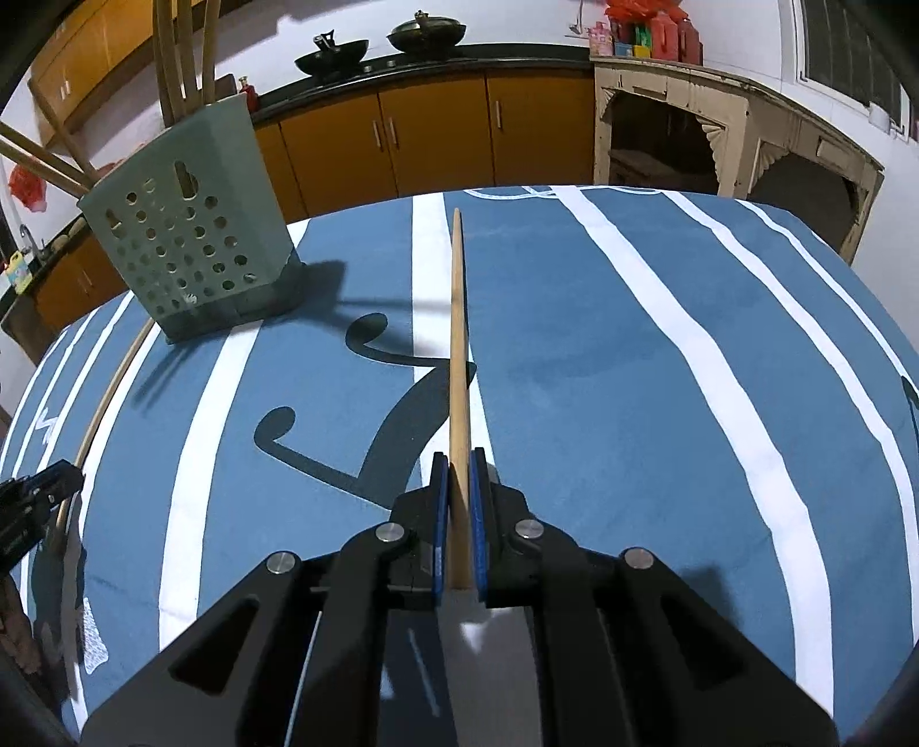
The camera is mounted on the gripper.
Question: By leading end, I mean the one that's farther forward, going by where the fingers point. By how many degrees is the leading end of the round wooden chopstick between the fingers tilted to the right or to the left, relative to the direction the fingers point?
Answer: 0°

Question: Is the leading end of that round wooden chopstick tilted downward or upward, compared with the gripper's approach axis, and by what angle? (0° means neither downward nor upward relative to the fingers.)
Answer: 35° upward

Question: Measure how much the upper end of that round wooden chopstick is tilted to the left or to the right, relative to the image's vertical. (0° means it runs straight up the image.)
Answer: 0°

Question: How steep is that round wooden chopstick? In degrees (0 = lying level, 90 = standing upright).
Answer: 1°

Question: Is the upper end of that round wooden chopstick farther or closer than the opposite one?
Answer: Farther

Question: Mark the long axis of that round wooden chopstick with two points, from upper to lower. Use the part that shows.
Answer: (x=458, y=208) and (x=459, y=588)

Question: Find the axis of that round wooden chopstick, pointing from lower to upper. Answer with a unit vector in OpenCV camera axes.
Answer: [0.00, -0.77, 0.64]

